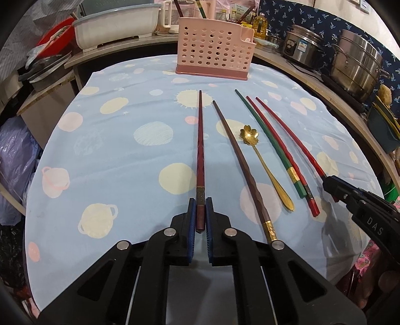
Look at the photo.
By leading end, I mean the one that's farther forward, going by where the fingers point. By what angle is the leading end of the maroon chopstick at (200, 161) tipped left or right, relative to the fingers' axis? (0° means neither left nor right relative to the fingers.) 0°
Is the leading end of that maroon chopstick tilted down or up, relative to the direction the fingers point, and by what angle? 34° up
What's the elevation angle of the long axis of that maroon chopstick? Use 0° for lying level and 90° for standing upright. 2°
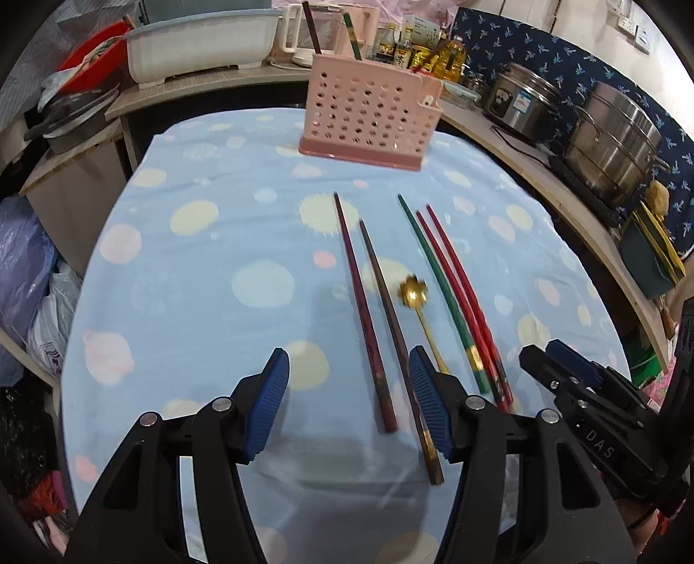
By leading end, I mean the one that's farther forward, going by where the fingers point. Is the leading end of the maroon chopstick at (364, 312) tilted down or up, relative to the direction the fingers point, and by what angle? 38° up
